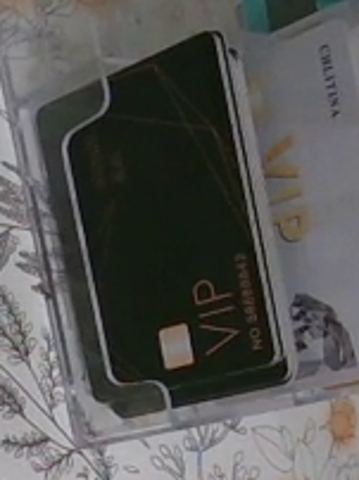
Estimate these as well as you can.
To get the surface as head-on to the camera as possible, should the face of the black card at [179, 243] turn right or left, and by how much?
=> Turn it 21° right
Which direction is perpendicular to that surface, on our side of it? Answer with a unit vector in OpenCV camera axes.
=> (-0.36, -0.09, -0.93)
